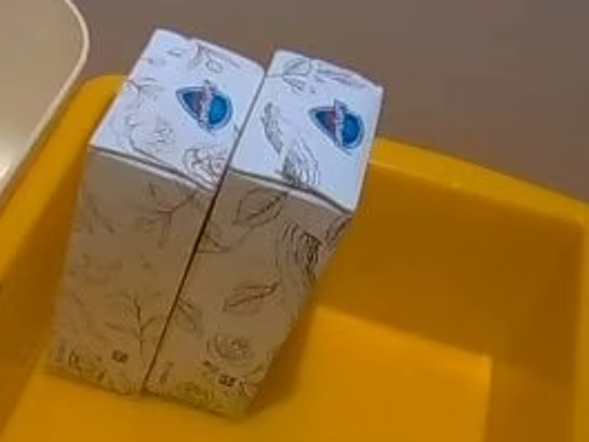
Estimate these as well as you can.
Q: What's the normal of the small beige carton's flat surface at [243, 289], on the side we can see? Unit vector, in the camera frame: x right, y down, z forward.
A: [-0.16, 0.60, -0.78]
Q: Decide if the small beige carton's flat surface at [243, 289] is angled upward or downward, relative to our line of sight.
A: down
